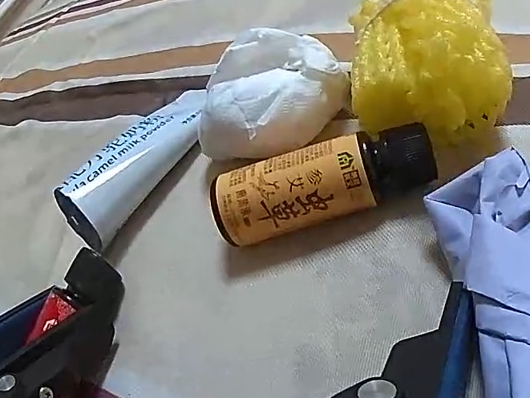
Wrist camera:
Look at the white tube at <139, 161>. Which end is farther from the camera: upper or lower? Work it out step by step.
Ends: upper <208, 94>; lower <76, 233>
Axis, lower to upper (right, down, forward): (0.51, -0.65, 0.56)
Result: The upper end.
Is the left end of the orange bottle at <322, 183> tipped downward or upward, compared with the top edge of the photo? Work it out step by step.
Ends: left <212, 216>; right <434, 152>
Result: Downward.
